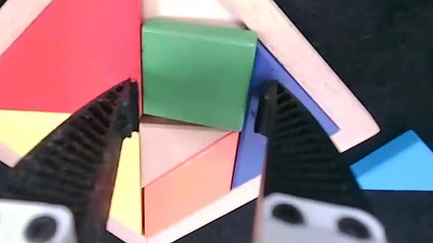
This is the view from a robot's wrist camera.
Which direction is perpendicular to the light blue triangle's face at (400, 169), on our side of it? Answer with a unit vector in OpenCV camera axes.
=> [0.08, 0.67, -0.74]
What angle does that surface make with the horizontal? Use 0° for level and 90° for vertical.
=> 1°.
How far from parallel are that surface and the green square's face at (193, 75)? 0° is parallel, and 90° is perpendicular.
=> 11°.
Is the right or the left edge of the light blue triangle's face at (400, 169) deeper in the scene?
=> Right.
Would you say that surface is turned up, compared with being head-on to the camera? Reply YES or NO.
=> NO
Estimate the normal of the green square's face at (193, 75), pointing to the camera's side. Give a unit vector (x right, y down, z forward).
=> [-0.10, 0.64, -0.76]
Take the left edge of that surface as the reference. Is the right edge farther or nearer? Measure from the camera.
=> Nearer.
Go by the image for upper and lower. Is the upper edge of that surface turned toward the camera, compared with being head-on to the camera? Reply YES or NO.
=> YES
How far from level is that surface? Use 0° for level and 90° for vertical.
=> 10°.
